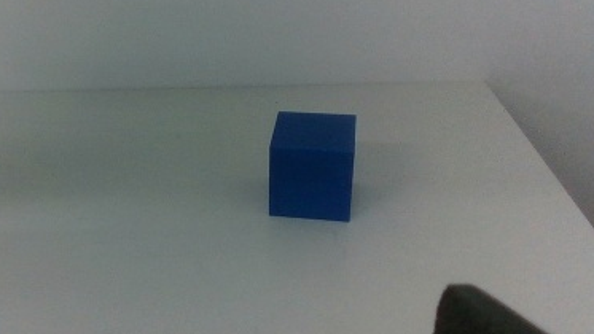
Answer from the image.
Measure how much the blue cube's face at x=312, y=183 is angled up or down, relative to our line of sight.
35 degrees down
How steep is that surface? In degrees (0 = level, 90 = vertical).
85 degrees
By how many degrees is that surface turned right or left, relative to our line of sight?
3 degrees left
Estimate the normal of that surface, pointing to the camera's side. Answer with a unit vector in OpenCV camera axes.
[-0.06, 0.56, -0.83]
